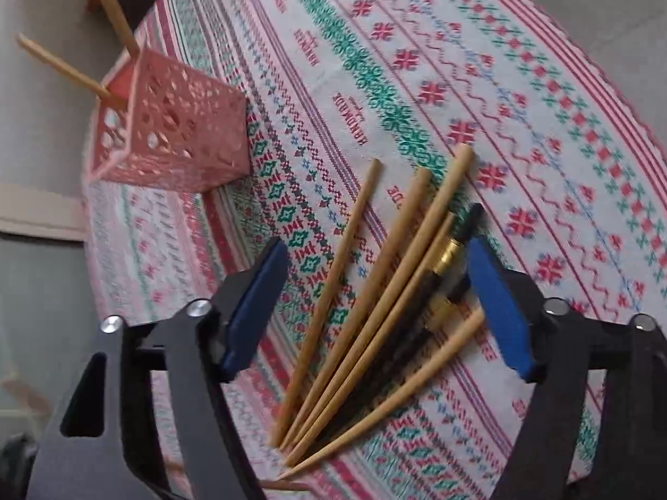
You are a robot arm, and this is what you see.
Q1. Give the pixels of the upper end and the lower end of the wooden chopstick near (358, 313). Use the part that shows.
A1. (428, 169) and (283, 448)

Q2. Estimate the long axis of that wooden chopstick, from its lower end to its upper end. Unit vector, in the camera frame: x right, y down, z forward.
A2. [0.40, -0.87, -0.27]

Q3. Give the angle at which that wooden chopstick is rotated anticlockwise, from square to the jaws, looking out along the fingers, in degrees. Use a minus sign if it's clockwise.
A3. -26

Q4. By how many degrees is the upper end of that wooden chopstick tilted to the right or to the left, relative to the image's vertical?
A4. Right by 27 degrees.

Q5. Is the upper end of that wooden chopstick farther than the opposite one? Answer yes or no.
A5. No.

